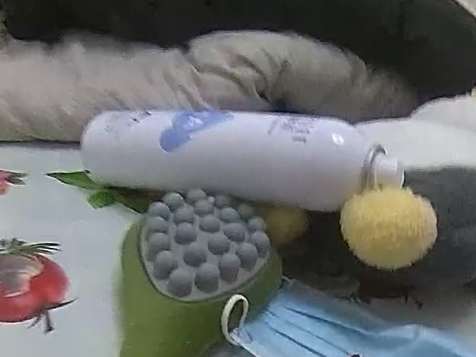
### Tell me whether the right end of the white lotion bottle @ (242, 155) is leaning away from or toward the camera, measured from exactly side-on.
toward the camera

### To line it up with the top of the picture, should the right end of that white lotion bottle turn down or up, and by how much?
turn it 6 deg up

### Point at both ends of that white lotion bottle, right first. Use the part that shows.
(403, 177) and (81, 144)

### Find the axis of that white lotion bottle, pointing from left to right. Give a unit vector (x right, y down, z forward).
[0.87, 0.12, -0.48]

